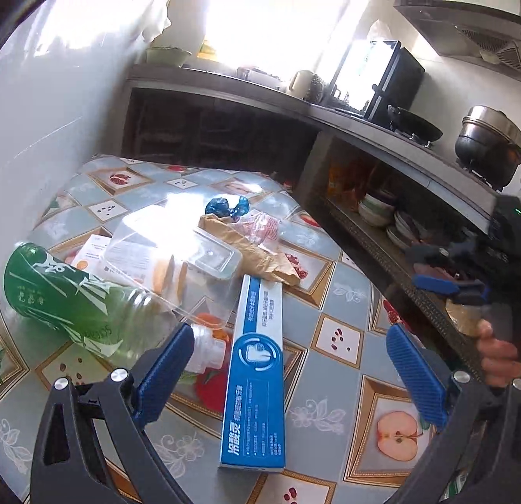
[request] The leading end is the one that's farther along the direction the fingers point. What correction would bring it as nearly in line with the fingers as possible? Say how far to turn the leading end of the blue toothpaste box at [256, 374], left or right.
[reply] Turn it 1 degree right.
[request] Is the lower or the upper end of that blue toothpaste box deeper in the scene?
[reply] Upper.
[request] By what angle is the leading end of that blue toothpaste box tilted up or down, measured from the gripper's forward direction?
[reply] 20 degrees up.
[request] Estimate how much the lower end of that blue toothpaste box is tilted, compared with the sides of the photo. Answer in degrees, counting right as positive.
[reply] -3
